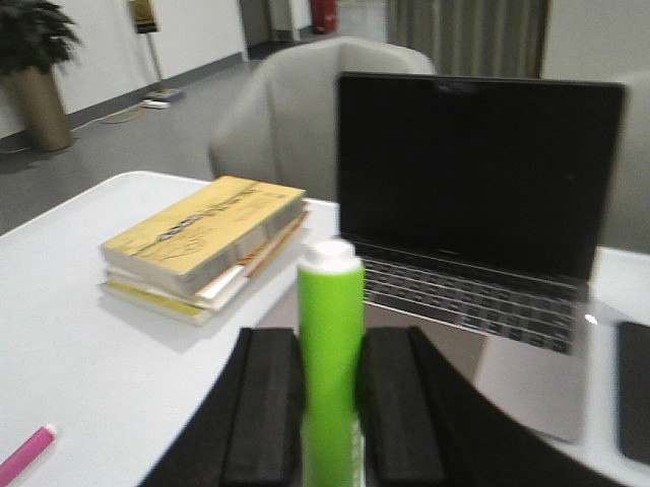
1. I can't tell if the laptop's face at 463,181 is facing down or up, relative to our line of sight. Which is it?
Down.
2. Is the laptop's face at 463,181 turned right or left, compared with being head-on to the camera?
Left.
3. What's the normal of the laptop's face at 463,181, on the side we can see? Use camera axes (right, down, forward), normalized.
[-0.45, 0.37, -0.81]
